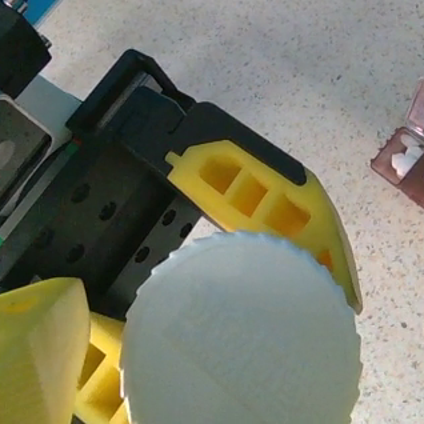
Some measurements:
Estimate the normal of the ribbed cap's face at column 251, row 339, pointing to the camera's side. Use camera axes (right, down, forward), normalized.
[-0.08, -0.11, -0.99]
